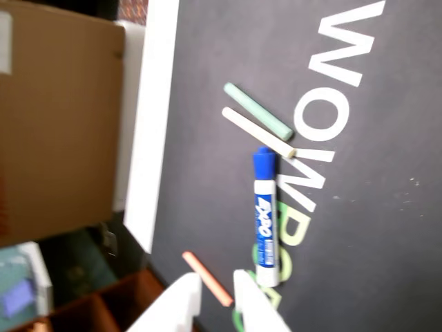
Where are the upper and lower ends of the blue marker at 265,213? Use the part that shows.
264,146 and 267,286
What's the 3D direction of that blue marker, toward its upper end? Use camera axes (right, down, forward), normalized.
(-0.04, -1.00, -0.05)
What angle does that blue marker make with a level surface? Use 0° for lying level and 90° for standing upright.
2 degrees
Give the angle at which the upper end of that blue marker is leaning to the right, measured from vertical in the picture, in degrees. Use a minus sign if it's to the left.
-1
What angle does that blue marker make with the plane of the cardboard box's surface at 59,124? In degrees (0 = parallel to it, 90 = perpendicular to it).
22 degrees
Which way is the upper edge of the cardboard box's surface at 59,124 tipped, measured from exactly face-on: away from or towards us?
towards us
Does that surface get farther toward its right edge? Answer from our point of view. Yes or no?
yes
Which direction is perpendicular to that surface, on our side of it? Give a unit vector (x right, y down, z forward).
(0.68, 0.39, -0.62)
